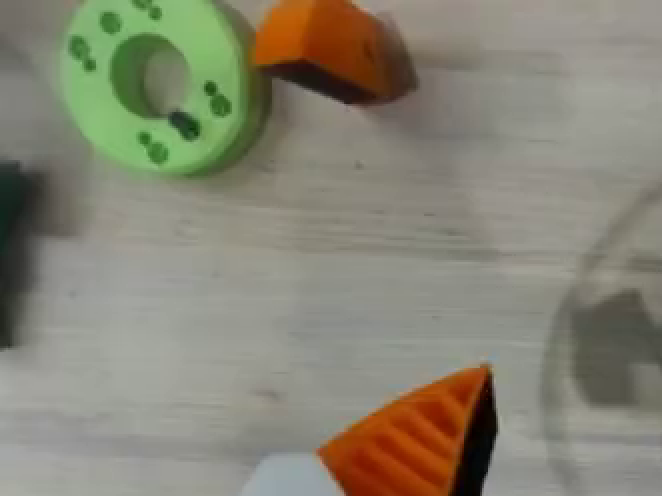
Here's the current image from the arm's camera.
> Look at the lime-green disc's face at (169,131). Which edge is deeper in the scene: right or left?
The left edge.
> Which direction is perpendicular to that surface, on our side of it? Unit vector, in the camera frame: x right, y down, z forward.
x=-0.43, y=0.02, z=-0.90
